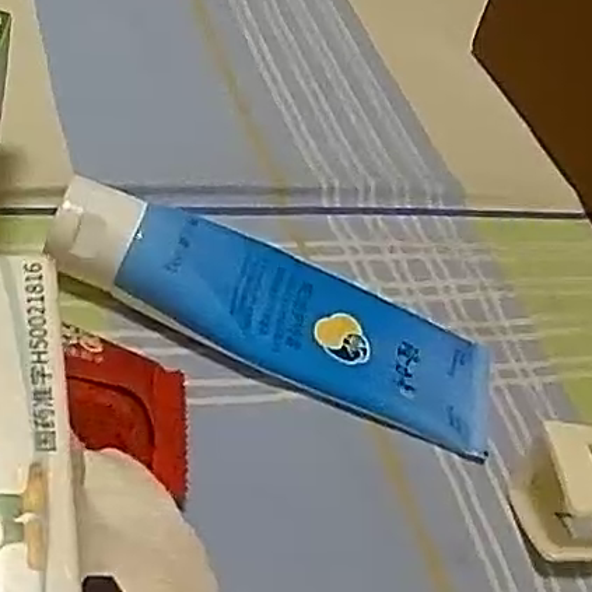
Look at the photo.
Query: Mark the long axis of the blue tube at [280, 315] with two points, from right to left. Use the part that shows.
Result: [502, 418] and [54, 217]
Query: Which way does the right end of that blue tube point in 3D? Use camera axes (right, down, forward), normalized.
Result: (0.88, 0.39, 0.28)
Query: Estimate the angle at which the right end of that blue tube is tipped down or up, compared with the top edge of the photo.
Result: 24° down.
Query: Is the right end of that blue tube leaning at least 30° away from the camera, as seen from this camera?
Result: No.
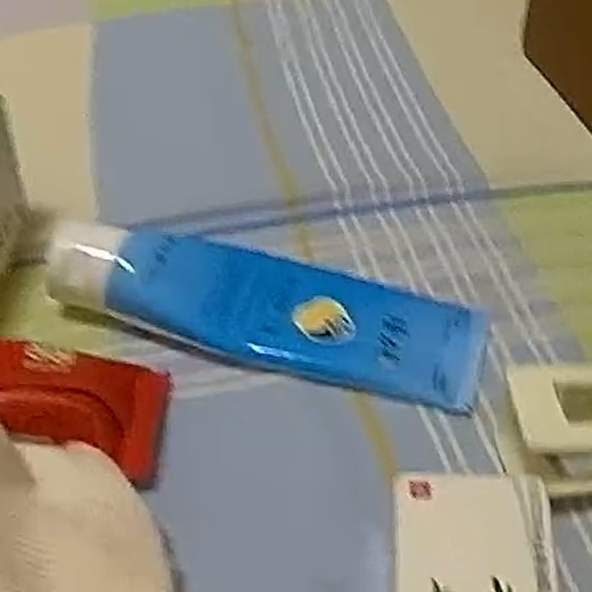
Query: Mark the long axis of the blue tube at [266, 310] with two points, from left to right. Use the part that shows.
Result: [48, 255] and [483, 370]
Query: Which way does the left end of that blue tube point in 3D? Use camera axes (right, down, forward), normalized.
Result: (-0.97, -0.26, 0.01)
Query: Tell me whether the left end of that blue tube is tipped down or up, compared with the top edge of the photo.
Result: Up.
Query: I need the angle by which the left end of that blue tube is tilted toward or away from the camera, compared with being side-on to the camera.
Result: 2° away from the camera.
